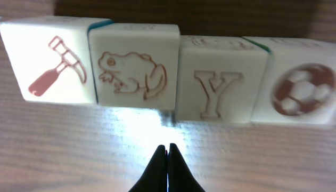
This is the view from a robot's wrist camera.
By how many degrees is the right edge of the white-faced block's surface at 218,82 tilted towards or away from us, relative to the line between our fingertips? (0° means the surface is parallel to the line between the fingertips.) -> 2° towards.
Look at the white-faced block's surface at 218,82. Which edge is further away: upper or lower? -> Lower.
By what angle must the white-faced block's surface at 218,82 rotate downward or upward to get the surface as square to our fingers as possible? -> Turn it 1° up.
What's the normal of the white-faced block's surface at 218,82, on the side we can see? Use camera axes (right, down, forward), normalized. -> (-0.02, 0.43, -0.90)
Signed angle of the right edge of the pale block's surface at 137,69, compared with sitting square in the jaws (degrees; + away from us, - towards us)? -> -2
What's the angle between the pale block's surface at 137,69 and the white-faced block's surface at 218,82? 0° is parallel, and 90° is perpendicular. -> 0°.
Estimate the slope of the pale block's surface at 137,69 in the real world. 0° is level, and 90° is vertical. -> 1°.
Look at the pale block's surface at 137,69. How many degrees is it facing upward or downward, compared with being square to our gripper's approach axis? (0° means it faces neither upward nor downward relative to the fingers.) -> 0°.
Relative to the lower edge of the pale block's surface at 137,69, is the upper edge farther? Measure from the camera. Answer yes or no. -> No.
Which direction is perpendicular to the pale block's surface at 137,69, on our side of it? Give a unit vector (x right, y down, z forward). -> (-0.03, 0.42, -0.90)
